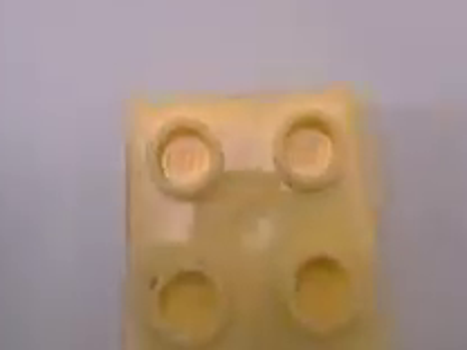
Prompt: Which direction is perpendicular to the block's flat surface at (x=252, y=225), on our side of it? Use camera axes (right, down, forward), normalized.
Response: (0.02, -0.10, -0.99)

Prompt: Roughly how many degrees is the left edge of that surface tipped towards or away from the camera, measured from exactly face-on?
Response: towards by 3 degrees

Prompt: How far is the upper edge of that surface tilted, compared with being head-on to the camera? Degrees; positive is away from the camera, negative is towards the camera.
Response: 3

